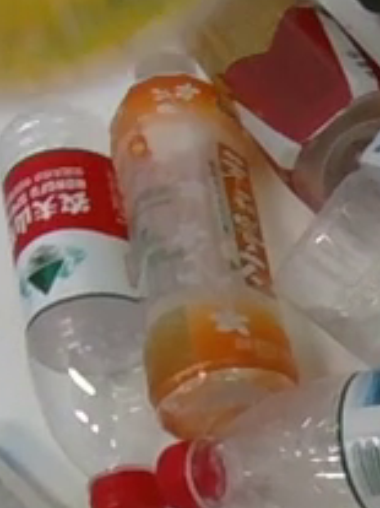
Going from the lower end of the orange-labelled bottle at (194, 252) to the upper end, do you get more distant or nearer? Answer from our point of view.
more distant
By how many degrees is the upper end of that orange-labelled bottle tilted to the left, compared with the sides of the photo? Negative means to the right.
11
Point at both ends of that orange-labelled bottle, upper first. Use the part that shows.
(156, 53) and (230, 435)
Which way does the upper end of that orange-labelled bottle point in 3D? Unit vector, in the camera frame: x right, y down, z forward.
[-0.12, -0.77, 0.62]
